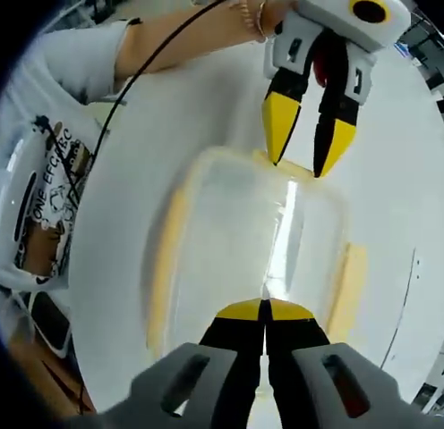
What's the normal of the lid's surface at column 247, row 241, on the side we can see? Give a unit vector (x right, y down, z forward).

(0.10, -0.13, -0.99)

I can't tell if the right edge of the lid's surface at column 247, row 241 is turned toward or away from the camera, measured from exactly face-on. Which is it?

away

